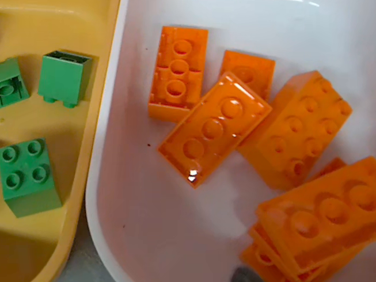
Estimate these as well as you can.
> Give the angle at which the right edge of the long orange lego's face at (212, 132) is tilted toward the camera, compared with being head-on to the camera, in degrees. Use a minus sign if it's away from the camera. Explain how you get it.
Normal (right, down, forward): x=0.08, y=-0.02, z=-1.00
Result: -8
